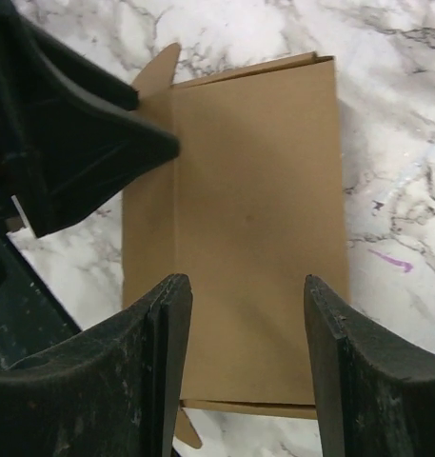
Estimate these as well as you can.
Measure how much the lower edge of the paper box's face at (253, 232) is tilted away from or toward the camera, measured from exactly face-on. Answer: 5° toward the camera
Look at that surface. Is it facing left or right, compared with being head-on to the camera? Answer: left
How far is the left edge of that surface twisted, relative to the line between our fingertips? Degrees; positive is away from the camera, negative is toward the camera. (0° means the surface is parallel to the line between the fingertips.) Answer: 16
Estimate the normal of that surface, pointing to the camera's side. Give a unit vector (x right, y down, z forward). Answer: (-0.37, -0.09, -0.92)
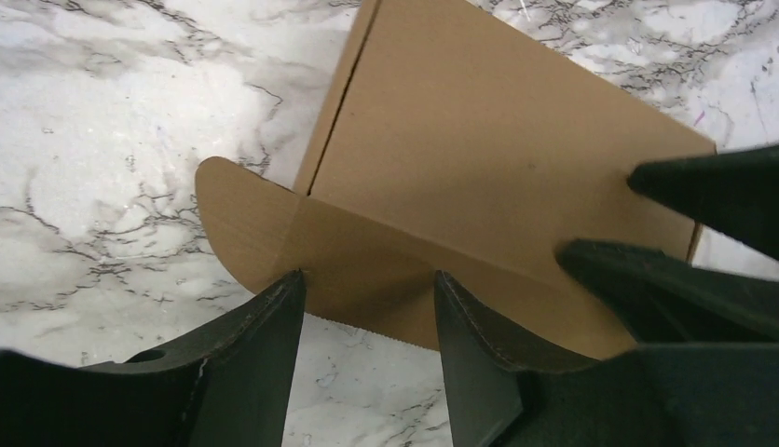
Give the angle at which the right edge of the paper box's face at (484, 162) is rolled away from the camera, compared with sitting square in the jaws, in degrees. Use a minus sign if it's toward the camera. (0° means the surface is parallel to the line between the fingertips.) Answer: 14
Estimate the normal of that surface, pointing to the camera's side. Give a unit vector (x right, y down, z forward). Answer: (0.25, 0.00, -0.97)
